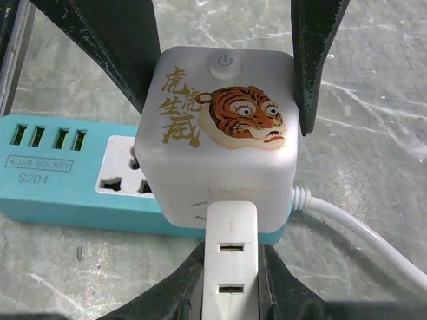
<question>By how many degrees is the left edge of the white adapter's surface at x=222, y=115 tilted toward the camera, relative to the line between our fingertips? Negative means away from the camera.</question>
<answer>1</answer>
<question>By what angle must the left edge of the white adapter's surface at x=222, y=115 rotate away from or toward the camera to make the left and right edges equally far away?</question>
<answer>turn it 4° toward the camera</answer>
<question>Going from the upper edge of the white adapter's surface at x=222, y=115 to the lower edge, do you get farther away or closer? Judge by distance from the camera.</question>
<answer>closer</answer>
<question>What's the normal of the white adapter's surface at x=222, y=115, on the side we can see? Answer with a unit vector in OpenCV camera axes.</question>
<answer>(-0.08, -0.56, -0.82)</answer>
